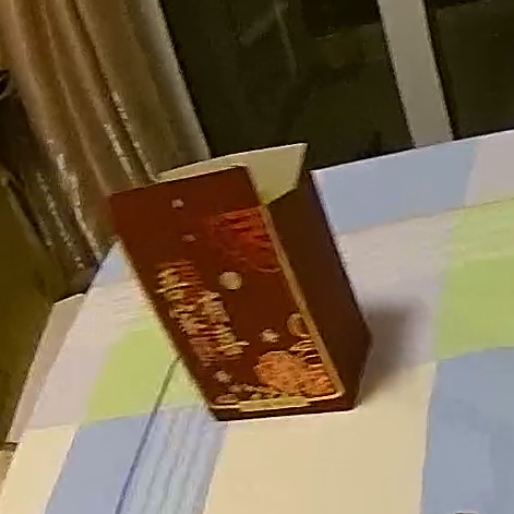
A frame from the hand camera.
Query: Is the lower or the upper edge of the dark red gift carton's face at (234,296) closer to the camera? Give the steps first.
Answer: Normal (right, down, forward): x=-0.33, y=0.57, z=-0.75
Result: Upper
